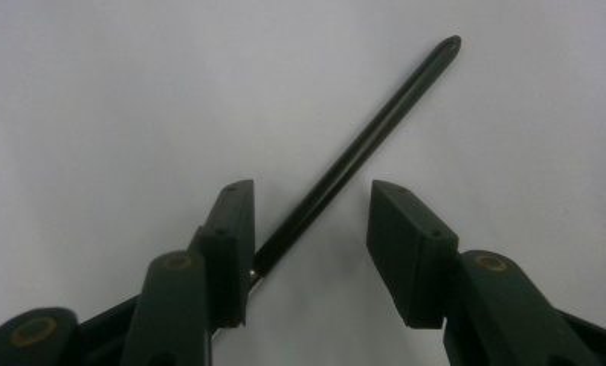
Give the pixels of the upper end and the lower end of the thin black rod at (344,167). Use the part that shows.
(457,37) and (246,280)
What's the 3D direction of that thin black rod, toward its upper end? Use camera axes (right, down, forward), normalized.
[0.65, -0.75, 0.06]
